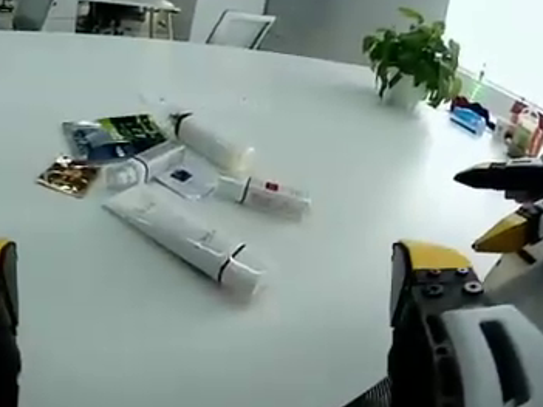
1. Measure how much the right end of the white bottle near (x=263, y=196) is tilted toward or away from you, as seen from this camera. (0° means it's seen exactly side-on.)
Away by 4 degrees.
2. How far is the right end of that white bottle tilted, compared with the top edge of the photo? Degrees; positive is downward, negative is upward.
15
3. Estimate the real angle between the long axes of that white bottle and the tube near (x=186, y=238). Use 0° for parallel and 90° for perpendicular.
26 degrees.
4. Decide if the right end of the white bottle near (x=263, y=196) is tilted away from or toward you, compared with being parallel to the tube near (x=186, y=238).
Away.
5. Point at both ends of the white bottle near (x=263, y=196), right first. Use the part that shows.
(x=309, y=208) and (x=218, y=183)
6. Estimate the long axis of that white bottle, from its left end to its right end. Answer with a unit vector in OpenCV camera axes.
x=0.96, y=0.27, z=0.09
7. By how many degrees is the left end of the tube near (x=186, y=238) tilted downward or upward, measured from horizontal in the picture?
Up by 32 degrees.
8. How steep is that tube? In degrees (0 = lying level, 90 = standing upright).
8 degrees.
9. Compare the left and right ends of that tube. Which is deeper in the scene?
Left.
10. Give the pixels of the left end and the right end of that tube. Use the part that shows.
(x=114, y=189) and (x=260, y=282)
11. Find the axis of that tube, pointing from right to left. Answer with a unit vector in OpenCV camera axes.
x=-0.86, y=-0.39, z=0.34
